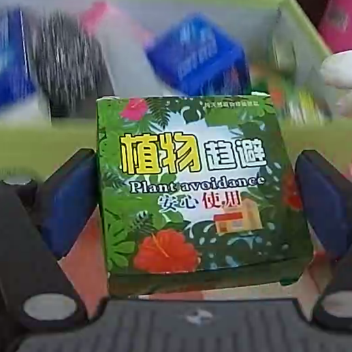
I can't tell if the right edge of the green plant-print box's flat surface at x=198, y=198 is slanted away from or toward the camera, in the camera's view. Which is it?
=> away
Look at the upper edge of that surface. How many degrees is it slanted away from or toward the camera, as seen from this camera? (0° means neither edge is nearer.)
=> 24 degrees away
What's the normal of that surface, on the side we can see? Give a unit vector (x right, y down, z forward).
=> (0.11, -0.44, -0.89)
